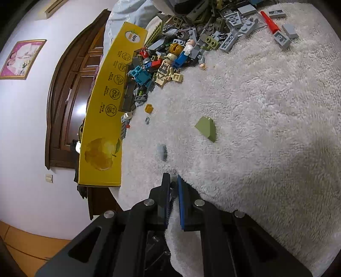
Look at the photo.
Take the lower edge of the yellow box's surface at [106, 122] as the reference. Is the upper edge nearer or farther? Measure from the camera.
Farther.
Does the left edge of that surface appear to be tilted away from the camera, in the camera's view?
No.
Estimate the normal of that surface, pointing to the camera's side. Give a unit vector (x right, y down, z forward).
[0.69, -0.08, -0.72]
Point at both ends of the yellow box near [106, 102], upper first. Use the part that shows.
[135, 24] and [97, 186]
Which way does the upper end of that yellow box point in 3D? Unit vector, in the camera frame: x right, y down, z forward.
[0.05, -0.98, 0.17]
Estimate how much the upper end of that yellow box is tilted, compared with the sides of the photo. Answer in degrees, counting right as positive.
13
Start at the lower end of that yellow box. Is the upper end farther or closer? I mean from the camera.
Farther.
